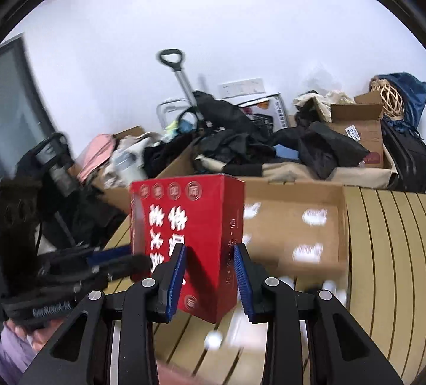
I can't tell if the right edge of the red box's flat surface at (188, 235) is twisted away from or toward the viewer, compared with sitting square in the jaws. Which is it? Toward.
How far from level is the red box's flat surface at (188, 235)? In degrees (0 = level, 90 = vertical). 47°.
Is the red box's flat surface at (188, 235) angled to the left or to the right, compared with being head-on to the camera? Left.
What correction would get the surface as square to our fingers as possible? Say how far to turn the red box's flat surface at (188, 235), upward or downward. Turn it down by 13°.
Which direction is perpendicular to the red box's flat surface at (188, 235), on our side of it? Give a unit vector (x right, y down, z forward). (-0.56, -0.01, -0.83)
